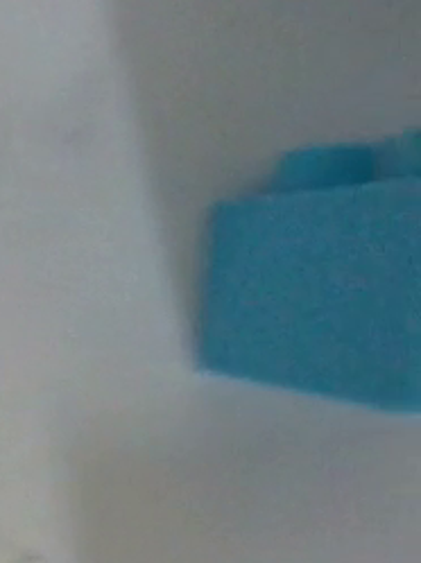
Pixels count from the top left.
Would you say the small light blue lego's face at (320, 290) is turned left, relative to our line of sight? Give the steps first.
Normal (right, down, forward): [-0.86, 0.00, -0.50]
Result: Yes.
